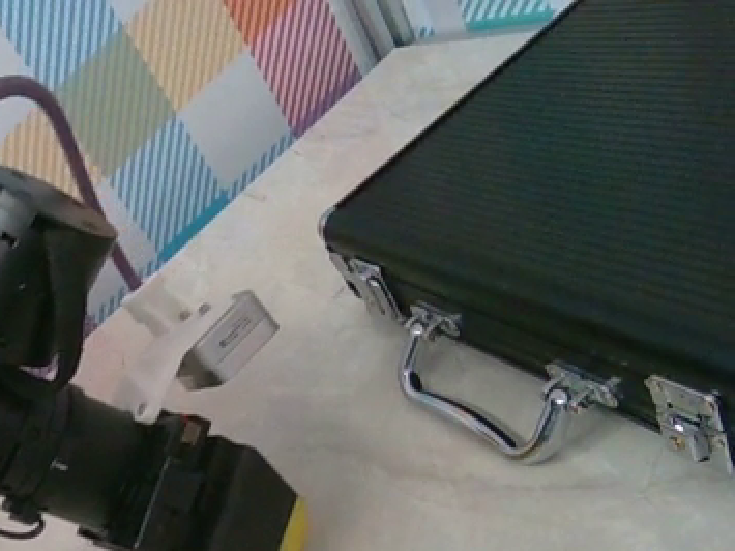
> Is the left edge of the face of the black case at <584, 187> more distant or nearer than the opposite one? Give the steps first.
Normal (right, down, forward): (-0.42, -0.74, -0.52)
Result: more distant
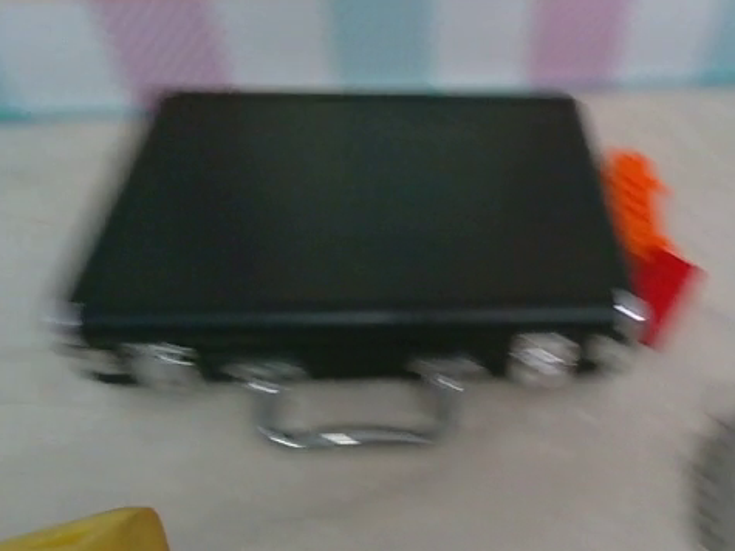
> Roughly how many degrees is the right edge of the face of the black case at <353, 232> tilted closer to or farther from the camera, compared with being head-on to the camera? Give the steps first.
Normal (right, down, forward): (-0.08, -0.65, -0.75)
Result: 8° closer to the camera
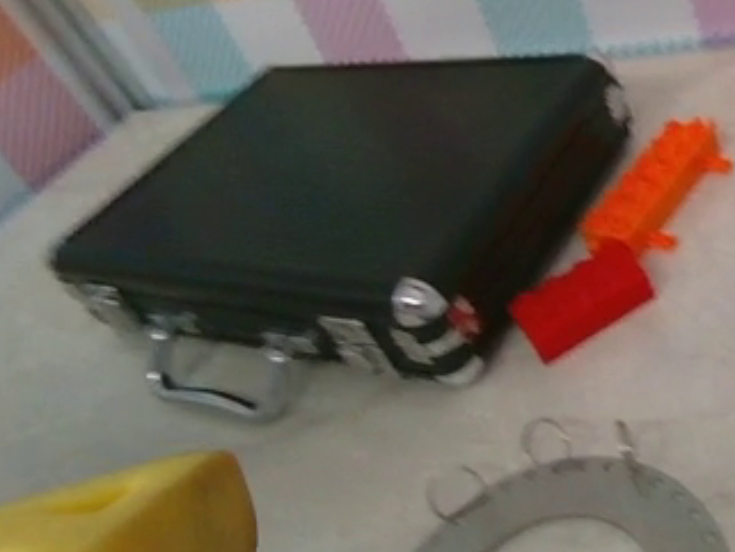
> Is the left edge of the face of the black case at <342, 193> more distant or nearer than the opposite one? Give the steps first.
Normal (right, down, forward): (-0.46, -0.70, -0.54)
Result: more distant
